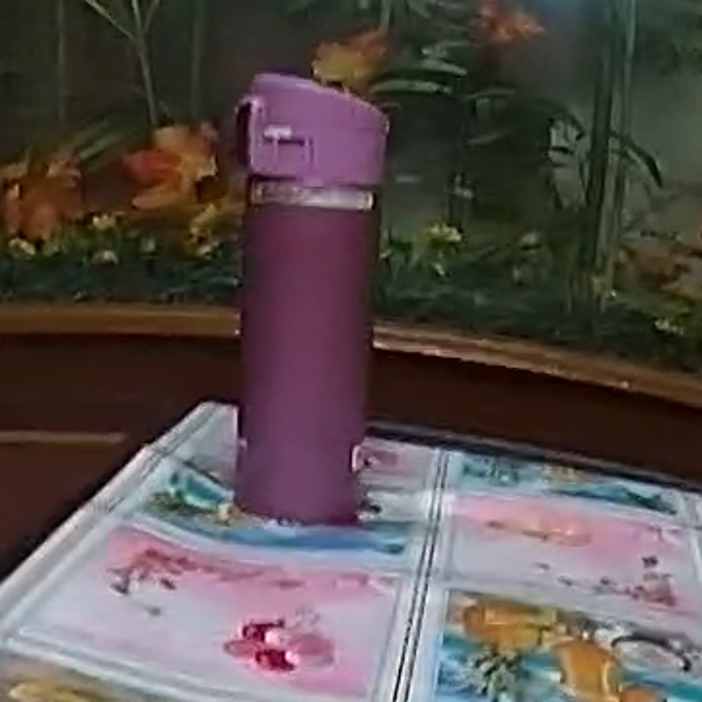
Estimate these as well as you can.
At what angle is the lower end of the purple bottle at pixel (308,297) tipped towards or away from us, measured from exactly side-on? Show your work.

Ends: lower (297,523); upper (315,77)
Axis, upper to lower (right, down, forward): (-0.07, 0.98, 0.17)
Result: 8° away

